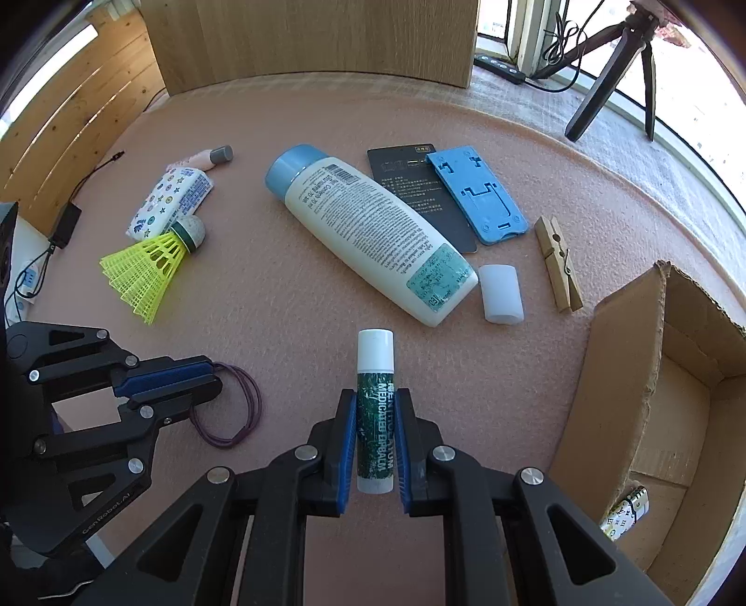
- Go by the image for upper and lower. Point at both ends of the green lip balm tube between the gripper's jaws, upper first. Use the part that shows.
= (x=376, y=329) and (x=374, y=493)
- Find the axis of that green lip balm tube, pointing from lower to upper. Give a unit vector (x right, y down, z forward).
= [0.02, -0.95, 0.30]
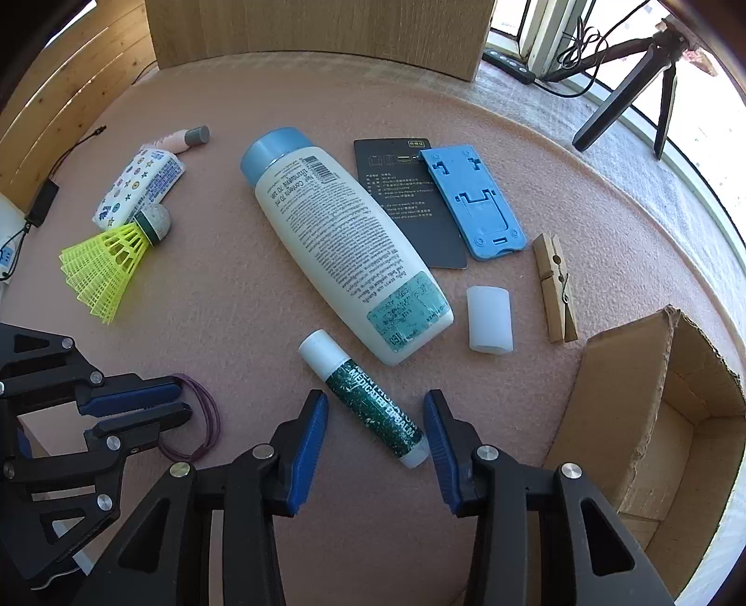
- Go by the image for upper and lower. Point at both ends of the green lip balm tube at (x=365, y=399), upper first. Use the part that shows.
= (x=307, y=336) and (x=425, y=460)
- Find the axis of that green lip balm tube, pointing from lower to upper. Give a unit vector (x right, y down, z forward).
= [-0.69, -0.69, 0.23]
